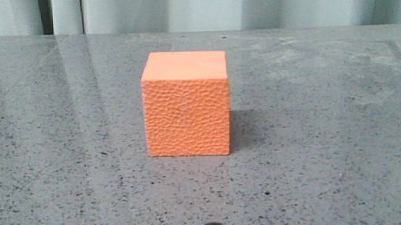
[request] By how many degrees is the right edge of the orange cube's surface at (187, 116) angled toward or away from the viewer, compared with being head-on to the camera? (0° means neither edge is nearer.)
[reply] Toward the viewer by 2 degrees
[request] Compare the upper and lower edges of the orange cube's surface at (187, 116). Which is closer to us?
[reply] The upper edge
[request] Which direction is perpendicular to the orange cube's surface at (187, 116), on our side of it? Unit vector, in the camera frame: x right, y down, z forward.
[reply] x=-0.01, y=0.42, z=-0.91
